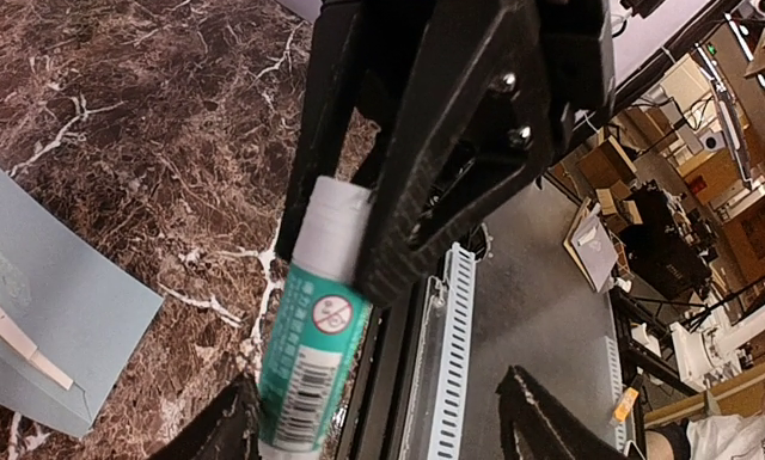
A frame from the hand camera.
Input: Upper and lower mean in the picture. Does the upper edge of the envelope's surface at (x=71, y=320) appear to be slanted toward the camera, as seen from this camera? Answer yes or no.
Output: No
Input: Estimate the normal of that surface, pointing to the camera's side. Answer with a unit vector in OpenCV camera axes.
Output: x=0.56, y=-0.48, z=-0.67
